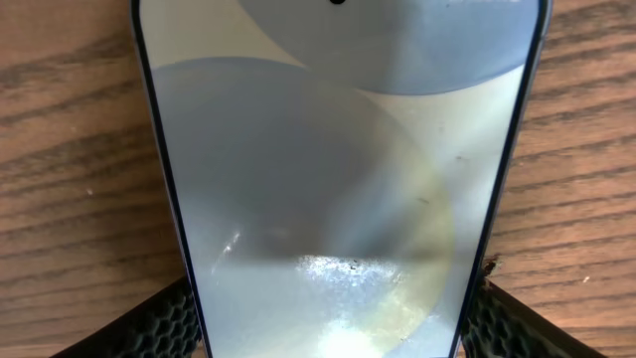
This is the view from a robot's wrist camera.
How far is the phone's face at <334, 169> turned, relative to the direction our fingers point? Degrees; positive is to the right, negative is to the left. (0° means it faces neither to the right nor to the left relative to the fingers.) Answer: 0
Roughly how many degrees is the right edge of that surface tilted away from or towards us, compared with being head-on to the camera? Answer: 2 degrees away
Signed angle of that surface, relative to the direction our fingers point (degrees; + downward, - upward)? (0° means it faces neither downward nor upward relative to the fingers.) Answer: 0
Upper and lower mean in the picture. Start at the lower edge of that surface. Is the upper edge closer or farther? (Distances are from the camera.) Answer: Closer
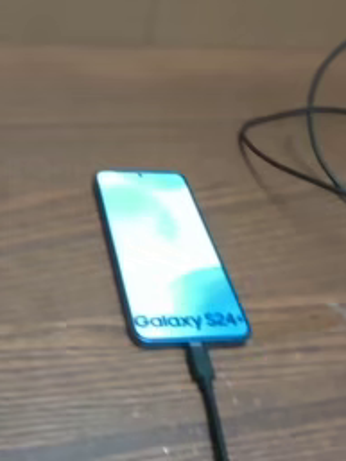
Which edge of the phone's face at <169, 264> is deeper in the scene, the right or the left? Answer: Right
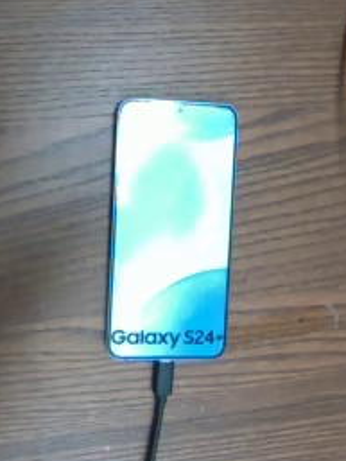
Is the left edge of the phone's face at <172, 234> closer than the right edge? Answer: Yes
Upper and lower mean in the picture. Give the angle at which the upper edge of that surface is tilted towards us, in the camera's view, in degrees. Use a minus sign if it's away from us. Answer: 7
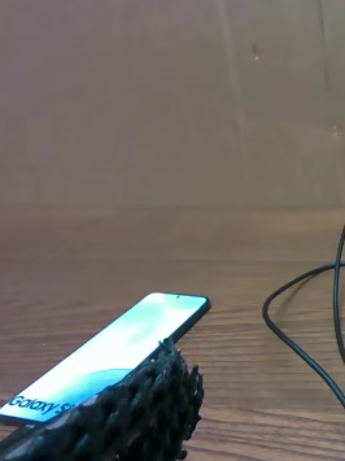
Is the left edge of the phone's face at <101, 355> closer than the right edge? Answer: No
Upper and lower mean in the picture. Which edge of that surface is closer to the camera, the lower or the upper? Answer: Lower
